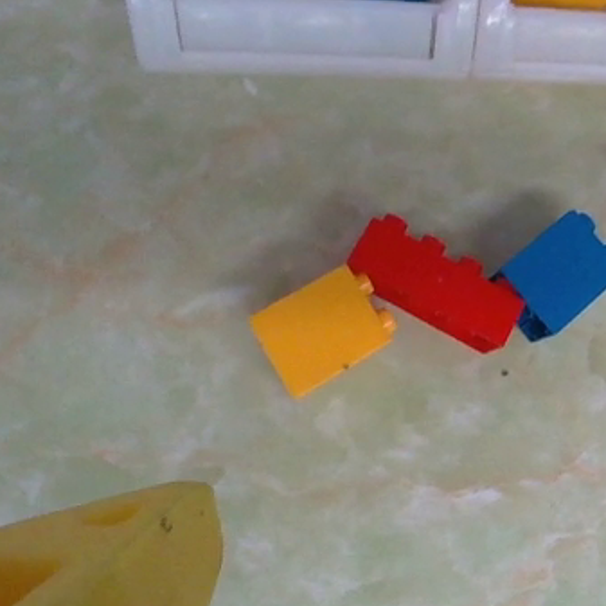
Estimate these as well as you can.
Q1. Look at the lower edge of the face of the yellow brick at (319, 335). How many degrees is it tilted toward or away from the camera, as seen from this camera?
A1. toward by 6°

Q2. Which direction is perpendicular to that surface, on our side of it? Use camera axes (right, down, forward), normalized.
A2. [-0.03, -0.15, -0.99]

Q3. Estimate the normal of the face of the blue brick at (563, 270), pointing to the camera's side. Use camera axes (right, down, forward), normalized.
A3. [-0.03, -0.14, -0.99]

